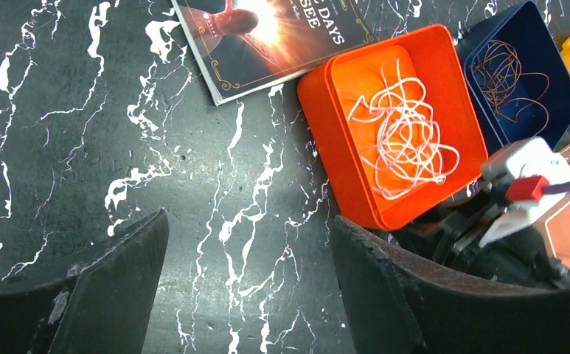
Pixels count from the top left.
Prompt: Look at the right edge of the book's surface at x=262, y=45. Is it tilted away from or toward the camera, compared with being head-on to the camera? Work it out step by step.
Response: Normal (right, down, forward): (0.46, -0.10, -0.88)
Result: Away

